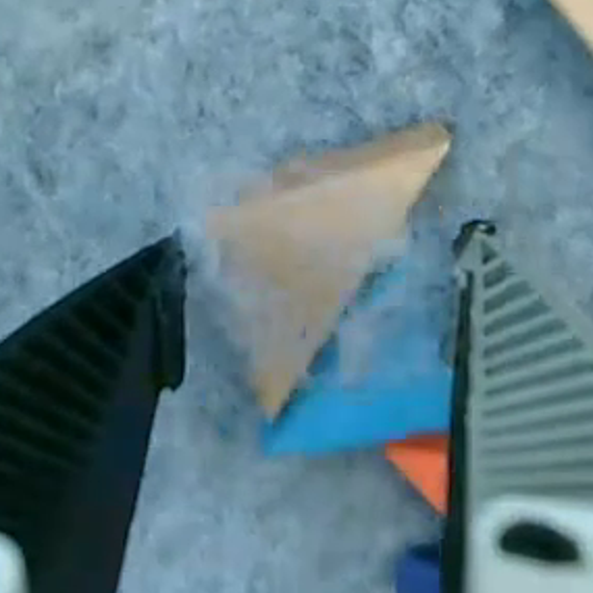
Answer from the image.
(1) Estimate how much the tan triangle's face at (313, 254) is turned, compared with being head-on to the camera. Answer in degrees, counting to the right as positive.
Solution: 4
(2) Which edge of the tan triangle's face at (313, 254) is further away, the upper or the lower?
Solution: lower
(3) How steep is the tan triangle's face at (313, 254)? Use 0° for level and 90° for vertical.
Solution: 1 degree
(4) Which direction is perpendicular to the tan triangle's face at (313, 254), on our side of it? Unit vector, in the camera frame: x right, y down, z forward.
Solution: [0.04, 0.57, -0.82]
